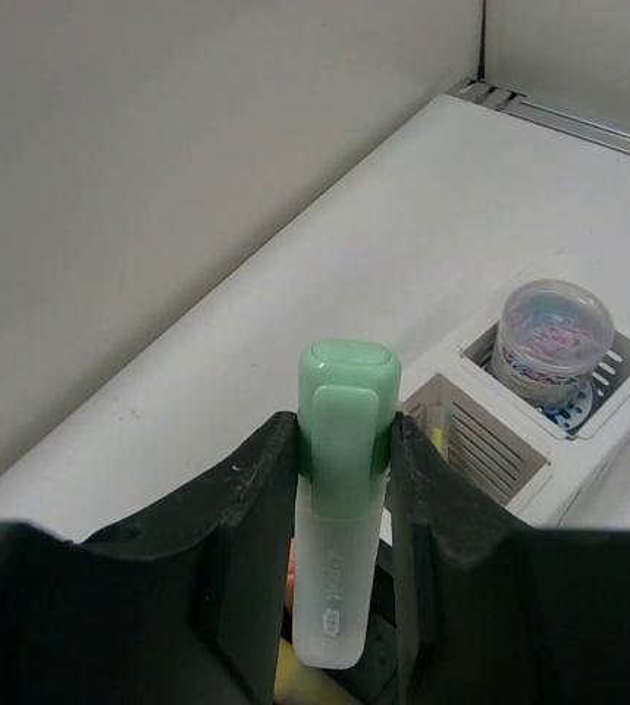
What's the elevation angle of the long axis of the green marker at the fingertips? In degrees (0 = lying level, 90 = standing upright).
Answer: 63°.
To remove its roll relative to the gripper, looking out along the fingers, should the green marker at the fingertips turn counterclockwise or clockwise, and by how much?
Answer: Turn it 6° counterclockwise.
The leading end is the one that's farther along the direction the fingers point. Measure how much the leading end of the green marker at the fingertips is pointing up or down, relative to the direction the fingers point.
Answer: 69° up.
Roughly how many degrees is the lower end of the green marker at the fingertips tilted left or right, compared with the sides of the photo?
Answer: 6° left.
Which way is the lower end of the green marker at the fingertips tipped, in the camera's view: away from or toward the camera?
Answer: Away.
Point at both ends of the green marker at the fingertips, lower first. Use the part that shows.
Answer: <322, 667> and <355, 341>
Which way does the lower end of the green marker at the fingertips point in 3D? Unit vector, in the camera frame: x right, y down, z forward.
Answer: (-0.06, 0.88, 0.48)
